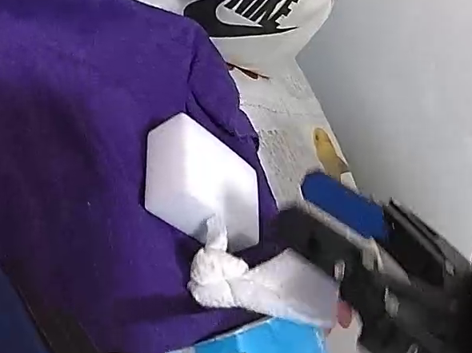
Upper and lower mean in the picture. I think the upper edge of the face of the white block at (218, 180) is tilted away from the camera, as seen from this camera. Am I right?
yes
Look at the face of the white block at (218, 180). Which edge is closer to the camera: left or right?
the left edge
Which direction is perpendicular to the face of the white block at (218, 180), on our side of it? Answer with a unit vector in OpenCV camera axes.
x=0.74, y=-0.39, z=-0.55
